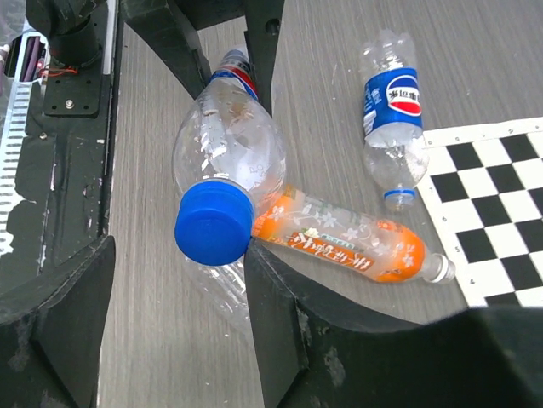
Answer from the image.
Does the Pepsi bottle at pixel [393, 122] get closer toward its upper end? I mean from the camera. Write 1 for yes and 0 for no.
0
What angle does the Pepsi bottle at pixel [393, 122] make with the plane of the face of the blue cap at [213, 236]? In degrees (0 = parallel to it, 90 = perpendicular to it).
44 deg.
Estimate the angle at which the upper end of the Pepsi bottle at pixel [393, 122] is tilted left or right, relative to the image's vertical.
4 deg left.
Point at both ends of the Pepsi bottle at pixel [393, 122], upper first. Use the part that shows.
[386, 29] and [398, 210]
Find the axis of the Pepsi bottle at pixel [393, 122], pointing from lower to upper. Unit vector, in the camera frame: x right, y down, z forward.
(0.03, -0.96, 0.28)
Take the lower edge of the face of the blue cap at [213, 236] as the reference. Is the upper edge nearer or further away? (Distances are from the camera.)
Nearer.
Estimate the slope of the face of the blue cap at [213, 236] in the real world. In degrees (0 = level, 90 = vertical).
50 deg.
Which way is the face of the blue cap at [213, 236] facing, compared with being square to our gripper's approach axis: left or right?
Left.
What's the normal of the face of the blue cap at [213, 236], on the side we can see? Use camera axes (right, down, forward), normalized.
(0.07, 0.46, -0.88)
